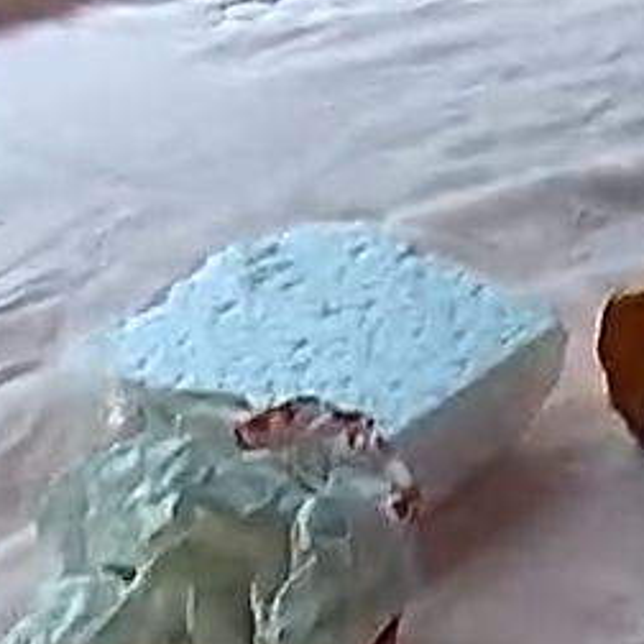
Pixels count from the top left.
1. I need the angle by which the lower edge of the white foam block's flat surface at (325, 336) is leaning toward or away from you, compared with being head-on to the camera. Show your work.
Normal (right, down, forward): (-0.01, -0.84, -0.55)
Result: 56 deg toward me.
